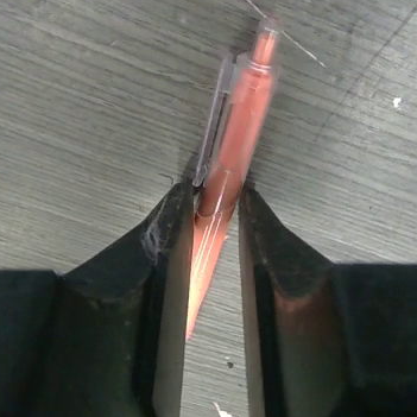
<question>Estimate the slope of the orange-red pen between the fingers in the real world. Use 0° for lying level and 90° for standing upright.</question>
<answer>2 degrees</answer>
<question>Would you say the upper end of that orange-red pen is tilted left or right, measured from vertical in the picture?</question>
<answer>Right</answer>
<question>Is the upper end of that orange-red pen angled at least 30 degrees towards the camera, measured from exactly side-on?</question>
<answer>Yes</answer>
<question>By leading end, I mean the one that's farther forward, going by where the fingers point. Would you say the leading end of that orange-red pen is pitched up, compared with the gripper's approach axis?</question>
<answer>Yes</answer>
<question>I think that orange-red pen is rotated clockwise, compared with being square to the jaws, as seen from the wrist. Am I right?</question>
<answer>Yes</answer>
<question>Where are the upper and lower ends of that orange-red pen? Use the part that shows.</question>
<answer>(271, 18) and (182, 335)</answer>
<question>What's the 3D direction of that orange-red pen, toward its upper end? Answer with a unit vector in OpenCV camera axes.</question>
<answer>[0.20, -0.74, -0.65]</answer>
